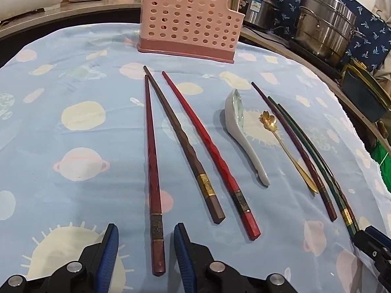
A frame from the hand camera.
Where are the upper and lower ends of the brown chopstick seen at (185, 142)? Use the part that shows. (144, 66) and (220, 222)
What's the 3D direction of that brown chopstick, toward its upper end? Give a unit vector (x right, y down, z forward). [-0.37, -0.72, 0.59]
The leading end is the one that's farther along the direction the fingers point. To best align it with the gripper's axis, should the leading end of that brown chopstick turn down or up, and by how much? Turn it down by 40 deg.
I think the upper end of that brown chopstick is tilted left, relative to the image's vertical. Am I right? Yes.
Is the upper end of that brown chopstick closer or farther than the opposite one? Farther.
